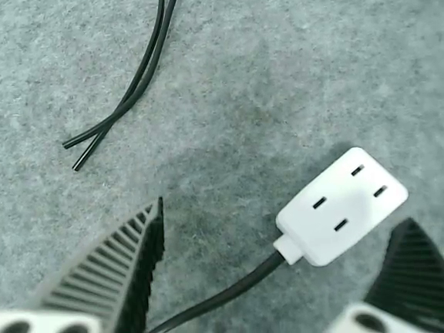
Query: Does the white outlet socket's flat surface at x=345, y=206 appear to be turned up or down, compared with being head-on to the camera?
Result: up
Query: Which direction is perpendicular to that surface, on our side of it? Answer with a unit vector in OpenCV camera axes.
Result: x=-0.12, y=-0.26, z=-0.96
